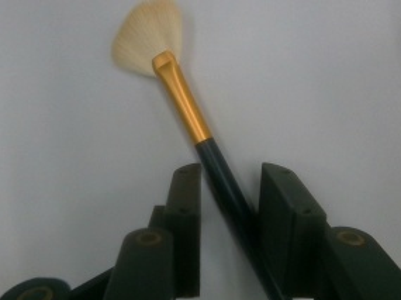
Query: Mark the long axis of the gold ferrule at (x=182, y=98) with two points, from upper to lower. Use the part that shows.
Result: (x=160, y=53) and (x=203, y=140)
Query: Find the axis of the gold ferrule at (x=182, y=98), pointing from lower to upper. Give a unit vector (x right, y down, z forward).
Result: x=-0.44, y=-0.89, z=0.16
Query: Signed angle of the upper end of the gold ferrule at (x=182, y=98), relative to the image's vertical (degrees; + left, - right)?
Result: 26
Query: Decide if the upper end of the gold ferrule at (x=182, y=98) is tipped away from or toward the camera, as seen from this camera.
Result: away from the camera
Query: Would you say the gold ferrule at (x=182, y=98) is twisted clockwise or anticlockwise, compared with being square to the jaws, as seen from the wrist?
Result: anticlockwise
